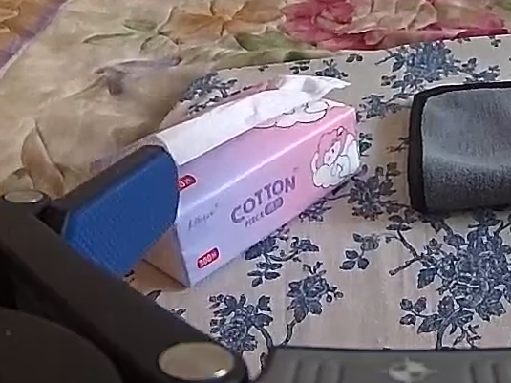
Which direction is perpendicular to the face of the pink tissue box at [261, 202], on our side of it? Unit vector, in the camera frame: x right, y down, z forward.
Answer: x=0.67, y=0.32, z=-0.67
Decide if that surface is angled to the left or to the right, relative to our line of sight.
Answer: to the right
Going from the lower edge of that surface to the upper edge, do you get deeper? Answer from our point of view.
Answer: nope
